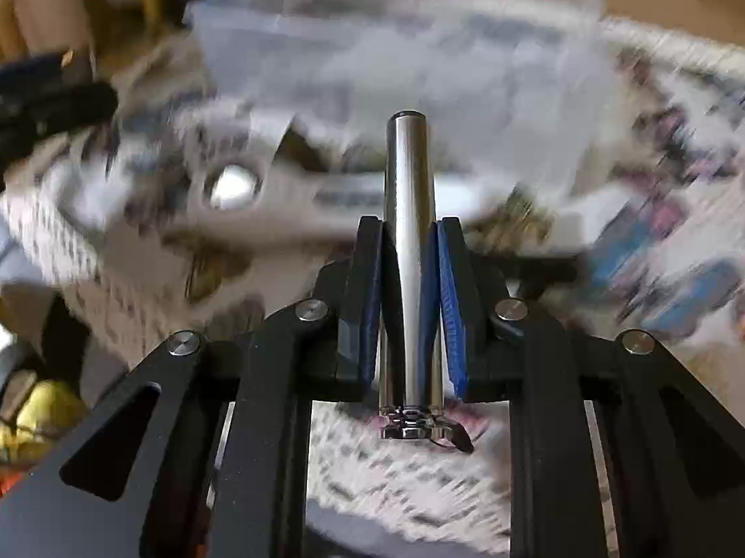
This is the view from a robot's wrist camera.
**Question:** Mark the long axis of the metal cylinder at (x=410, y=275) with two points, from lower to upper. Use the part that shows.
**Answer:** (x=413, y=436) and (x=407, y=111)

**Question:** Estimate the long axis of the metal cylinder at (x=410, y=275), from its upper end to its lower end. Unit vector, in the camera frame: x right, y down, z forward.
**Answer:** x=-0.03, y=0.94, z=-0.34

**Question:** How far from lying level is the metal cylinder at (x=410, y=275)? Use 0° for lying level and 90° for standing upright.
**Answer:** 9 deg

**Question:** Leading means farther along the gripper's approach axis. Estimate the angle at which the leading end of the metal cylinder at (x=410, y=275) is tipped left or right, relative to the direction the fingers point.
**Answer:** left by 1 deg

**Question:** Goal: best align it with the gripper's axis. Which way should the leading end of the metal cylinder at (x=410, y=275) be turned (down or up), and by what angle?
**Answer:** turn it down by 35 deg

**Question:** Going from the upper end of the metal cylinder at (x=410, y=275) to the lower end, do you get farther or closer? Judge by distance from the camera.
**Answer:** closer

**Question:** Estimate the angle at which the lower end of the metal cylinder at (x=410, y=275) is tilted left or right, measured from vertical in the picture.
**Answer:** right by 1 deg

